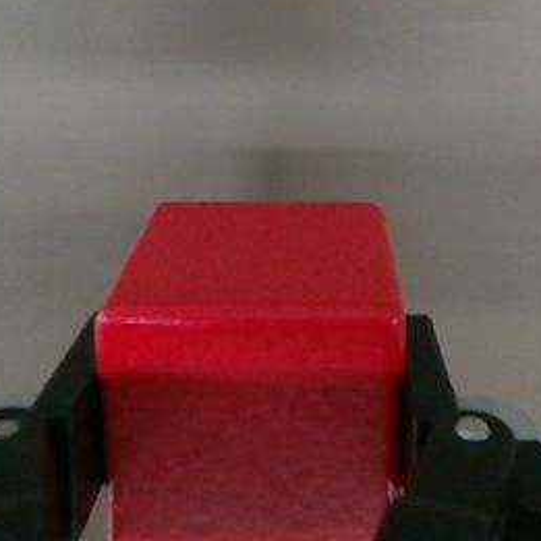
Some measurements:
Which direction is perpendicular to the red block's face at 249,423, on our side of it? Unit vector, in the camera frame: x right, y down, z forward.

[-0.06, 0.42, -0.91]

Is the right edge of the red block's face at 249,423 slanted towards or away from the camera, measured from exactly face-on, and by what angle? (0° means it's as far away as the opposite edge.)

Towards the camera by 6°.

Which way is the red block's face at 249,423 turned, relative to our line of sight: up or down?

Down.

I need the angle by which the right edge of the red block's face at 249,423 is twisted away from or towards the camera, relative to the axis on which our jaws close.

Towards the camera by 1°.

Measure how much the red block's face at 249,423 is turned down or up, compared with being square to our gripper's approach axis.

Down by 4°.

